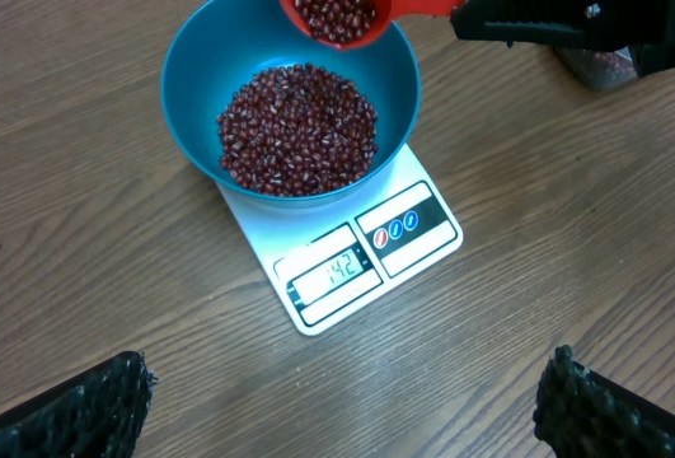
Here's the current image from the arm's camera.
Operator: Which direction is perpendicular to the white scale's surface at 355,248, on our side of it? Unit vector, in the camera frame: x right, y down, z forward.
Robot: x=0.07, y=-0.20, z=-0.98
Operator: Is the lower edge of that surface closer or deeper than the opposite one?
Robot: closer
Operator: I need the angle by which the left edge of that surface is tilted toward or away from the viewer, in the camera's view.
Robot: toward by 7 deg
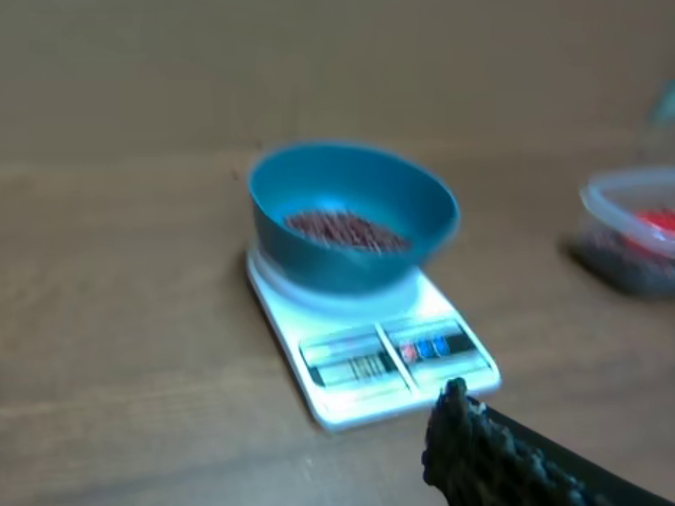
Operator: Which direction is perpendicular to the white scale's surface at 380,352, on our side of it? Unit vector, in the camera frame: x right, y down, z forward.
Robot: x=0.24, y=-0.70, z=-0.67
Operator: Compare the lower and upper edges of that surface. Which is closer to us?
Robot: lower
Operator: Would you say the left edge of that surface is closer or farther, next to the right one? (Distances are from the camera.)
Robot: closer
